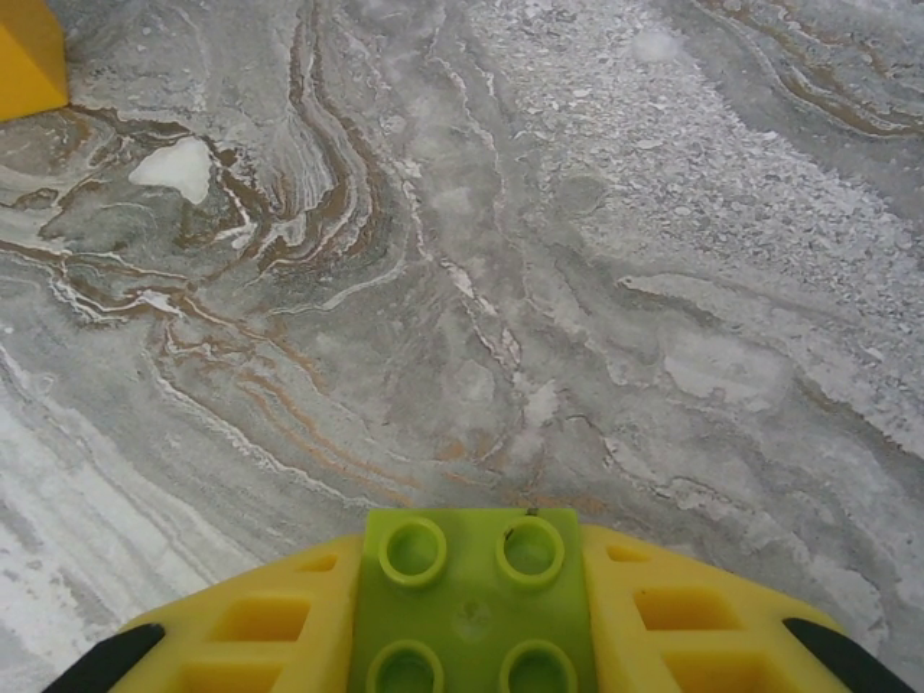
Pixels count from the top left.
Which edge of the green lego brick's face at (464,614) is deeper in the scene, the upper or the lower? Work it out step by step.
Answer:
Normal (right, down, forward): (-0.04, -0.58, -0.81)
Result: The upper edge.
